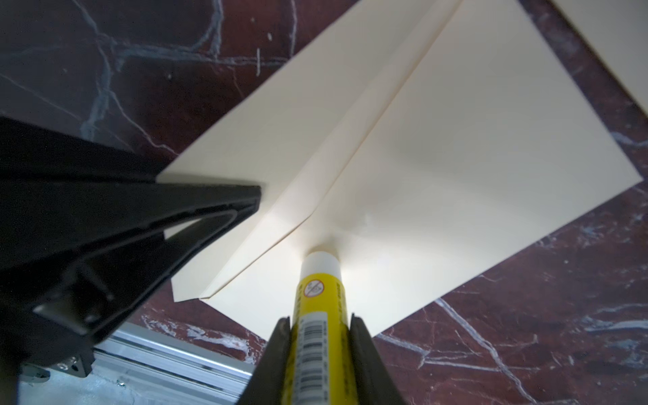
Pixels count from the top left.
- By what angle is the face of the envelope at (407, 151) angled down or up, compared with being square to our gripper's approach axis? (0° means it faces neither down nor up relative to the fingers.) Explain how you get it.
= Normal (right, down, forward): [-0.09, 0.48, -0.87]
Fingers: [-0.01, -0.46, 0.89]
Result: 2° down
